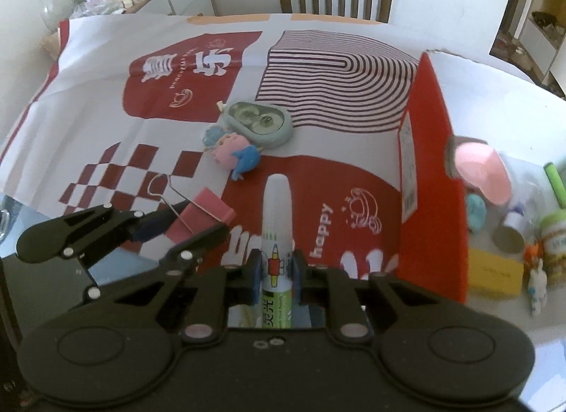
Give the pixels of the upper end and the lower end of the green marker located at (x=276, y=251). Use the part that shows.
(x=276, y=174) and (x=277, y=328)
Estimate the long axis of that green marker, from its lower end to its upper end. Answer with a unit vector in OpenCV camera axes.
(0.00, -1.00, 0.09)
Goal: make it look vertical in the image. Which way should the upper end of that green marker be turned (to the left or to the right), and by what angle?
0 degrees
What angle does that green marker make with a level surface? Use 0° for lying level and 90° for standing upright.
18 degrees
